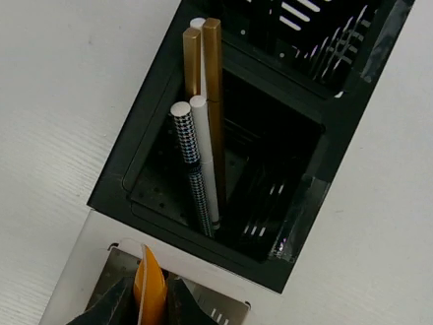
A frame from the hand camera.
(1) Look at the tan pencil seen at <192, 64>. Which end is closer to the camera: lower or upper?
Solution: upper
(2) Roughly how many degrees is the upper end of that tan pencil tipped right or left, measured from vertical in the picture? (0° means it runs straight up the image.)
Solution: left by 1°
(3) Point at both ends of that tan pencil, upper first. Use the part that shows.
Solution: <191, 27> and <193, 99>
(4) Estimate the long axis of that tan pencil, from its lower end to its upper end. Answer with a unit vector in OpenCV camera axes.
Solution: [0.03, -0.70, -0.71]
